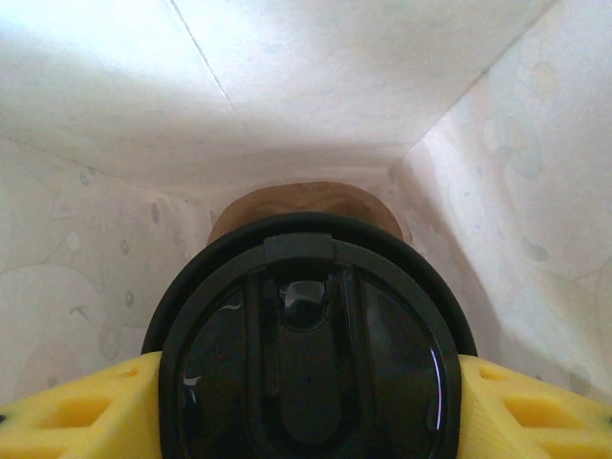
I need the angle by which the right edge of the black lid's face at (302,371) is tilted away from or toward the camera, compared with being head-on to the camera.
3° away
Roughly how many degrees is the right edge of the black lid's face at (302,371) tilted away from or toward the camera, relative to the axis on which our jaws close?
4° away
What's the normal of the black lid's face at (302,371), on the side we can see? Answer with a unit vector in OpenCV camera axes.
[0.06, -0.32, -0.95]
